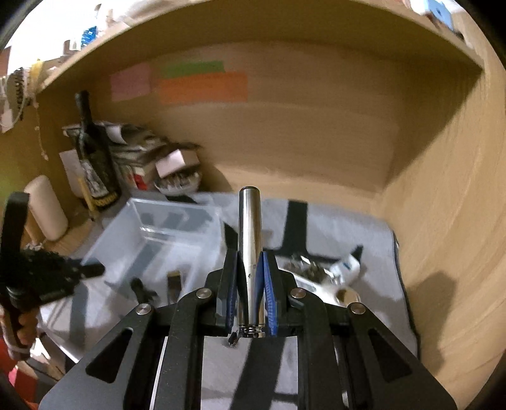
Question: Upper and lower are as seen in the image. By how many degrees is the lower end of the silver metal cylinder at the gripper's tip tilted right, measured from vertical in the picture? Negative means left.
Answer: 1

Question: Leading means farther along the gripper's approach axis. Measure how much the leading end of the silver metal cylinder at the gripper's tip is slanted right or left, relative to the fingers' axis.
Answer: left by 1 degree

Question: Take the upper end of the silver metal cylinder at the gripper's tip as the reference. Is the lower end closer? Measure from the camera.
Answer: yes

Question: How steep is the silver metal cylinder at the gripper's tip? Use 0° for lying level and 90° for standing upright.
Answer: 12 degrees

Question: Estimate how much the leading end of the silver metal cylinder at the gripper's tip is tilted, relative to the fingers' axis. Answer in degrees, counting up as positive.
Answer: 36

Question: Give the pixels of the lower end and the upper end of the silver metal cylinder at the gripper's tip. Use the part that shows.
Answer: 251,336 and 249,186

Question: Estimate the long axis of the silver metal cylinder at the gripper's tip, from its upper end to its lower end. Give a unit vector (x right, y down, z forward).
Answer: x=0.02, y=0.76, z=-0.65

